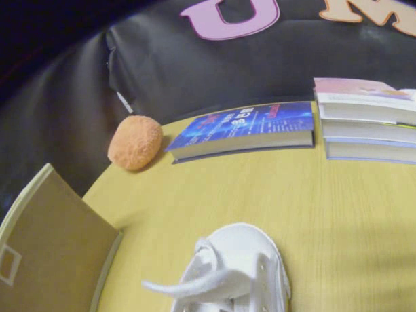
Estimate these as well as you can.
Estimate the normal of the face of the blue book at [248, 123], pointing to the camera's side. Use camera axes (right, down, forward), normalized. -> [-0.37, -0.80, -0.47]
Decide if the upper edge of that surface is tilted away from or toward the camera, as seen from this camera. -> away
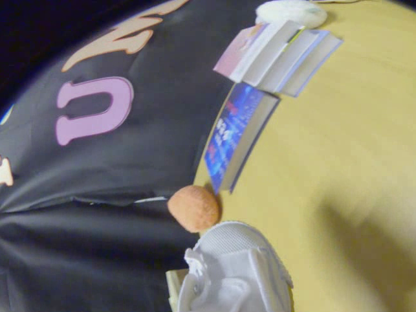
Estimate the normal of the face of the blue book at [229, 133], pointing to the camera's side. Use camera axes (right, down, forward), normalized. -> [-0.94, -0.10, -0.31]
